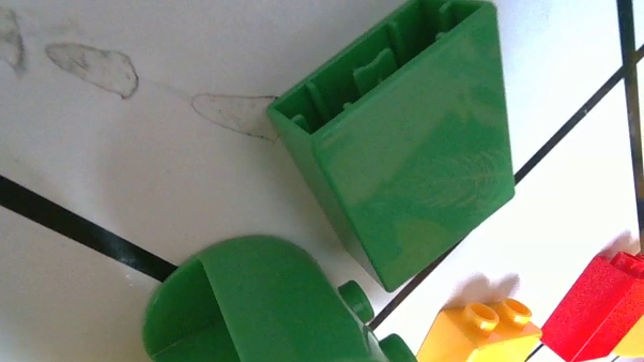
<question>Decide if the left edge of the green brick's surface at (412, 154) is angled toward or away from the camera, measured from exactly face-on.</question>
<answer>Toward.</answer>
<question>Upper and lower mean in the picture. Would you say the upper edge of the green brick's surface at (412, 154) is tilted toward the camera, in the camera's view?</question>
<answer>Yep.</answer>
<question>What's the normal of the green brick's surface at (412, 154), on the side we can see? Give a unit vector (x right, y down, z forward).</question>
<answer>x=0.46, y=0.38, z=-0.80</answer>
